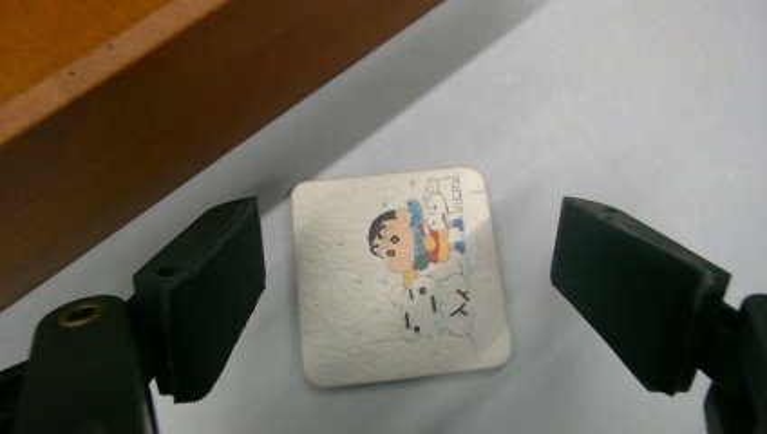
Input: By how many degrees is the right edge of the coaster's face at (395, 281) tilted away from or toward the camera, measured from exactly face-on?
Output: 3 degrees away
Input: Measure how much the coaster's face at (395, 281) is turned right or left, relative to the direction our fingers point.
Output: 2 degrees right
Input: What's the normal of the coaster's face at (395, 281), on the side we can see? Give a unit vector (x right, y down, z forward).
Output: (0.02, -0.21, -0.98)
